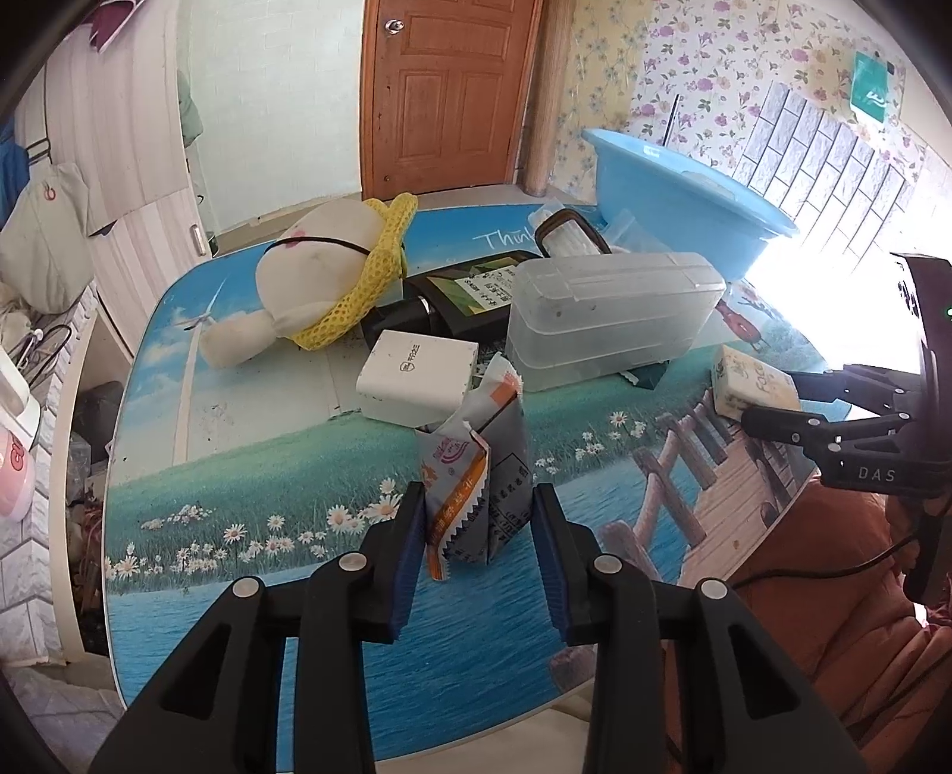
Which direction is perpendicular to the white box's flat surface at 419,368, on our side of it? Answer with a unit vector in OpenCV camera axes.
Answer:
(0.05, -0.63, -0.78)
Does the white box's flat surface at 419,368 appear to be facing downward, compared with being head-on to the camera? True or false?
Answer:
false
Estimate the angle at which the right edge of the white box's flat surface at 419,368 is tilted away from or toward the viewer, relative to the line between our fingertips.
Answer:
away by 3°
